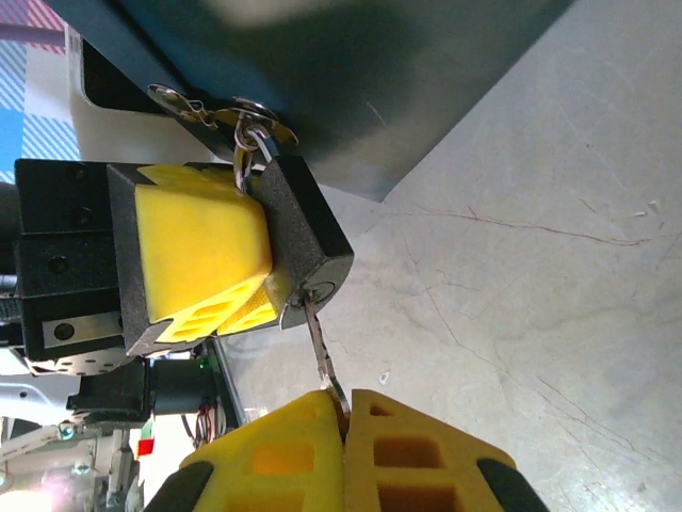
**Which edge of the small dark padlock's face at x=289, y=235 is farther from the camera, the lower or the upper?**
the lower edge

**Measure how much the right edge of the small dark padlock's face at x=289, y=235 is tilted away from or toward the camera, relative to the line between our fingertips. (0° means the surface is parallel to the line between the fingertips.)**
toward the camera by 50°

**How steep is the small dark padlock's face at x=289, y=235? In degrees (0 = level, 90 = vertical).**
15°

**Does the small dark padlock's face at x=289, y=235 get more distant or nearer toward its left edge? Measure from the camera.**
more distant

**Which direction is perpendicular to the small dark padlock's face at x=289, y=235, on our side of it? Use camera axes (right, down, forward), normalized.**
x=-0.77, y=0.11, z=-0.63

